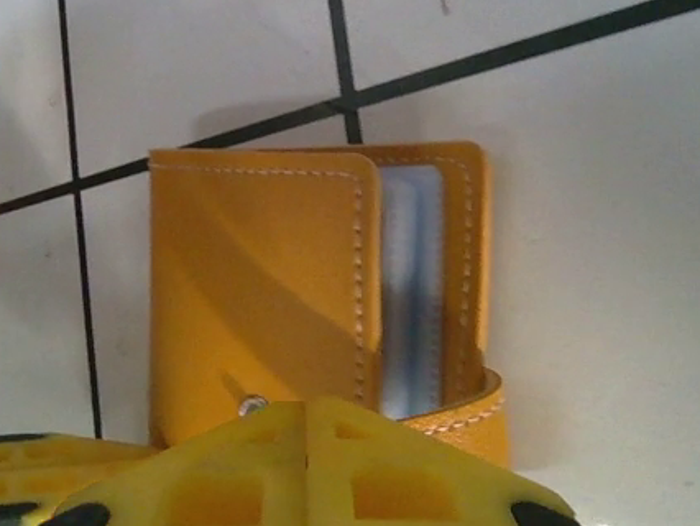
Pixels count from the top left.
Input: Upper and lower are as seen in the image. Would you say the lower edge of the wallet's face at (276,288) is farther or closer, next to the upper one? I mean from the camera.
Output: farther
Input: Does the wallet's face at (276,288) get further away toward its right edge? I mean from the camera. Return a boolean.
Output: false
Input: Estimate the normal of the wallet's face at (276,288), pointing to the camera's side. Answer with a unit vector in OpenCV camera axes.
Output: x=-0.59, y=0.13, z=-0.79
